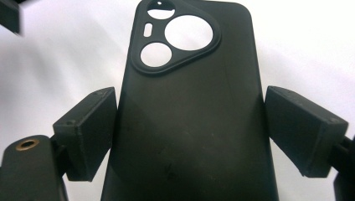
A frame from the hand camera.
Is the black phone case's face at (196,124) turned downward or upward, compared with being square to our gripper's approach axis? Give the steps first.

Normal (right, down, forward): [0.04, -0.38, -0.92]
Fingers: [-0.01, -0.31, 0.95]
Result: upward

